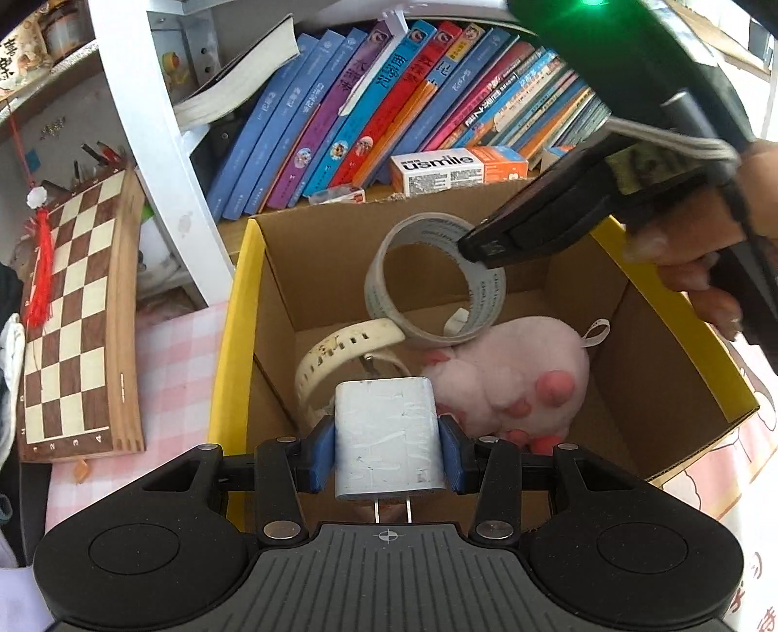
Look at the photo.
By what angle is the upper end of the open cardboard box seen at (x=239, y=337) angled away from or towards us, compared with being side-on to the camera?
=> 47° away
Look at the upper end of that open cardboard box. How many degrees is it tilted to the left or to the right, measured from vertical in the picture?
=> 8° right
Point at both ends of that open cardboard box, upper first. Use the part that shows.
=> (x=261, y=220) and (x=227, y=454)
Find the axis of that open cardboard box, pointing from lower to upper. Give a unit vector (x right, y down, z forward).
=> (-0.17, -0.70, 0.70)
